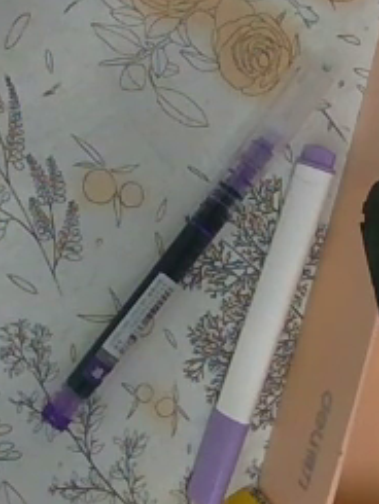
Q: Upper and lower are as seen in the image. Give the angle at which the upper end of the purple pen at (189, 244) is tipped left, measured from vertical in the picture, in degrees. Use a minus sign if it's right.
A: -37
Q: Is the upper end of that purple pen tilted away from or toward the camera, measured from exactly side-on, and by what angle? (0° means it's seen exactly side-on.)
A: Away from the camera by 2 degrees
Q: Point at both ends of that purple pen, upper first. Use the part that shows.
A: (320, 67) and (52, 426)
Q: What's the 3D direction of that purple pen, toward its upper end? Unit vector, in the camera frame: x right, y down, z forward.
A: (0.60, -0.80, 0.03)
